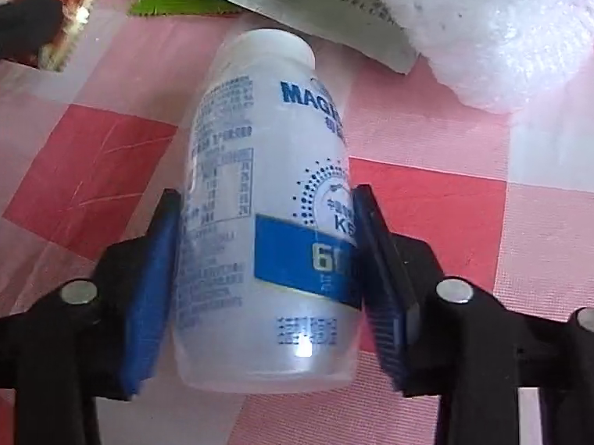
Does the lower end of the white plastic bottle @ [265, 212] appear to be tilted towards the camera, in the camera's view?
yes
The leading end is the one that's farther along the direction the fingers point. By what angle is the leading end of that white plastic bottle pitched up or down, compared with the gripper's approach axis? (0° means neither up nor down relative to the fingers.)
up by 33°
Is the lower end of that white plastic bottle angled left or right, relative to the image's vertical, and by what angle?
left by 1°
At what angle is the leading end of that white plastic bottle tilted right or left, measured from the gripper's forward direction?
0°
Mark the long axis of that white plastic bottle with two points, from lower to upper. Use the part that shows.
[264, 394] and [267, 28]
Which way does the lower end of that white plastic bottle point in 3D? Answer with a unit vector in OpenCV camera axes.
(0.03, 0.91, -0.42)
